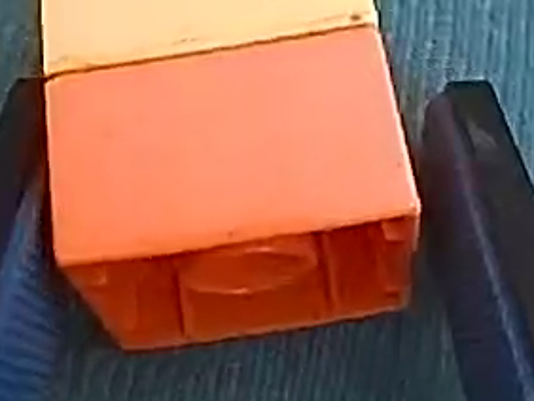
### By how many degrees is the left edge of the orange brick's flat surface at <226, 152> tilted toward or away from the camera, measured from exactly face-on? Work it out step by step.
Normal (right, down, forward): (-0.05, -0.32, -0.95)
Result: 5° away

